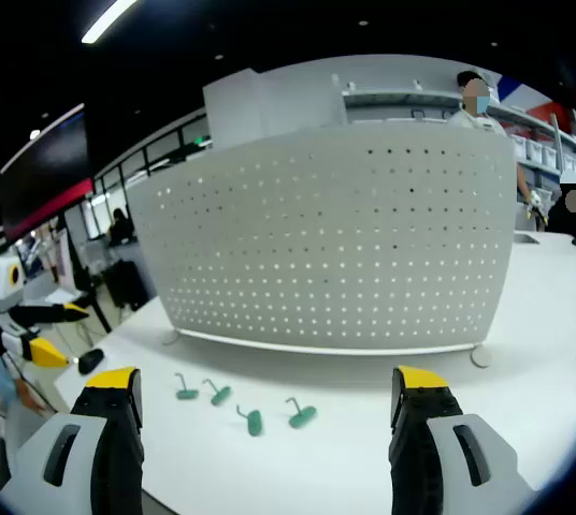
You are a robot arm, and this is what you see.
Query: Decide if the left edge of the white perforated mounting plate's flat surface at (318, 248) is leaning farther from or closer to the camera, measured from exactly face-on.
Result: Farther
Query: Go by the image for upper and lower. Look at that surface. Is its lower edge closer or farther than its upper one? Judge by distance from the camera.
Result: Farther
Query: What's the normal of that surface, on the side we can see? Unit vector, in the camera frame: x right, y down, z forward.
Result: [-0.26, 0.41, -0.88]
